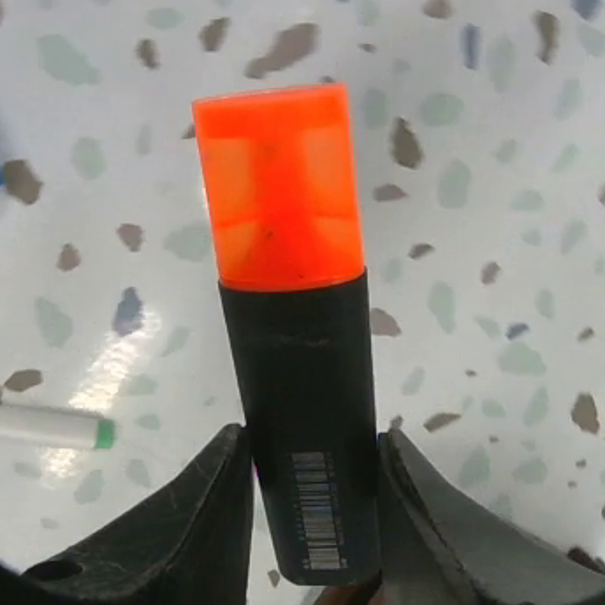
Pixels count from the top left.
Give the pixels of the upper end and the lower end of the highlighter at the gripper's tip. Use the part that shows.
column 269, row 91 and column 330, row 587

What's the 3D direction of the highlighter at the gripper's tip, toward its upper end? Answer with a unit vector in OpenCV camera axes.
(-0.11, -0.94, -0.33)

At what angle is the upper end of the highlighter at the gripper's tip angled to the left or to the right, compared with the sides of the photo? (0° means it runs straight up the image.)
Left by 7 deg.

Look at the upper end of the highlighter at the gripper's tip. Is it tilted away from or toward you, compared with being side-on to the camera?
Toward.

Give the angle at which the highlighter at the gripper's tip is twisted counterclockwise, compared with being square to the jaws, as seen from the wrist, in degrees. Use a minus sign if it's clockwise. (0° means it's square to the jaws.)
6

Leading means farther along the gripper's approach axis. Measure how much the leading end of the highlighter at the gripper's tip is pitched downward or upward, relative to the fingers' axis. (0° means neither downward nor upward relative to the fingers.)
Up by 64 deg.

